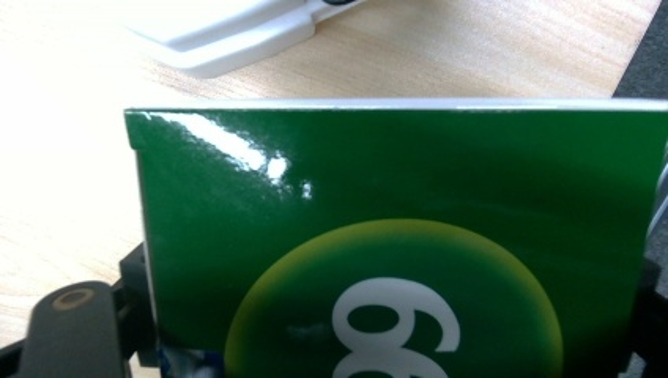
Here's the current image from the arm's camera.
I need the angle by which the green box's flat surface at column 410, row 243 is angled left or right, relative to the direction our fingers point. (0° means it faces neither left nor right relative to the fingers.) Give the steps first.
Normal (right, down, forward): (-0.02, 0.22, -0.98)
Fingers: (-0.01, -0.31, 0.95)
Result: left by 2°

